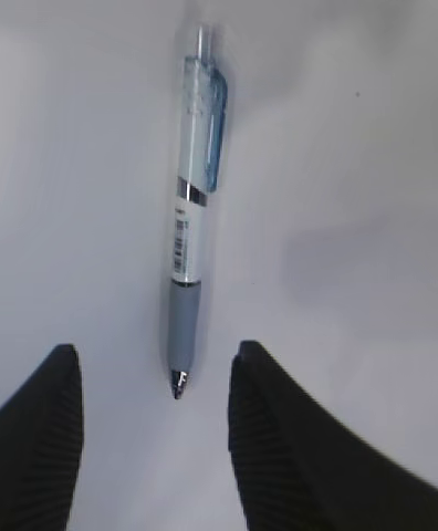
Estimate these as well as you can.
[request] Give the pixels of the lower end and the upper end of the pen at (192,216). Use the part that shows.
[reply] (175,398) and (211,25)
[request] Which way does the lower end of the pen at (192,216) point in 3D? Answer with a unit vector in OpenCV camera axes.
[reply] (-0.11, 0.94, 0.31)
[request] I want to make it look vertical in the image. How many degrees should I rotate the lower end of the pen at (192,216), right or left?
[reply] Turn it right by 5°
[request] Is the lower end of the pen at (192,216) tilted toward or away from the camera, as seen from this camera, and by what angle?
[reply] Away from the camera by 15°
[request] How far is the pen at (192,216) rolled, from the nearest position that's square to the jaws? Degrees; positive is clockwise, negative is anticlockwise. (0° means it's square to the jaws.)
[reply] 4
